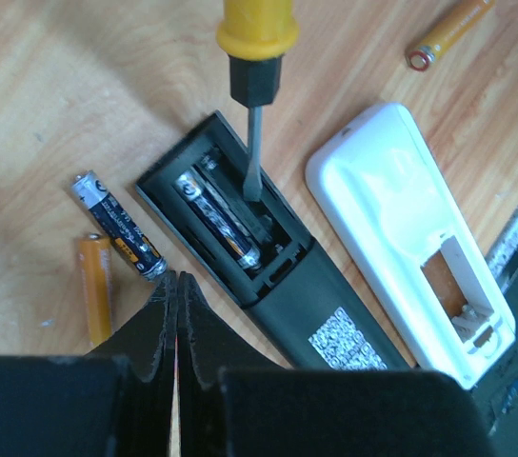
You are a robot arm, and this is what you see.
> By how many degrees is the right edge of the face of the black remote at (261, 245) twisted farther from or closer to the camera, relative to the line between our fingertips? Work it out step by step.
Normal (right, down, forward): [0.42, 0.11, -0.90]
Line between the fingertips: [0.98, 0.01, 0.20]
Result: farther by 14 degrees
